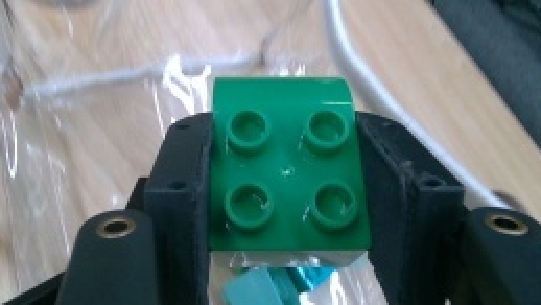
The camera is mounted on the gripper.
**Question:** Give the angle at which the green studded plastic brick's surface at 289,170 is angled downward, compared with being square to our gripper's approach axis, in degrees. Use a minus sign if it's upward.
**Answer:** -44

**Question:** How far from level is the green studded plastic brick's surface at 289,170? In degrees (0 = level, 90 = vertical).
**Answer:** 16°

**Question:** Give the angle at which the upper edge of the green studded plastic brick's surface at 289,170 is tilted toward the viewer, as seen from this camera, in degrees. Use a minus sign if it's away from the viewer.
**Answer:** -19

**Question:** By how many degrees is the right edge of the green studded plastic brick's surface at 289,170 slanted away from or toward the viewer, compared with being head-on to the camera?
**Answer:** 6° away

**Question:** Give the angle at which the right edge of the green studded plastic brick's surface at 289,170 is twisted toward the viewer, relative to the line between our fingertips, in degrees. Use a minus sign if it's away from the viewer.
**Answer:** 0

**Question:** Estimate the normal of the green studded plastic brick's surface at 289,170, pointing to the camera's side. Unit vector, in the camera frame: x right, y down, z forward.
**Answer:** x=0.06, y=-0.37, z=-0.93

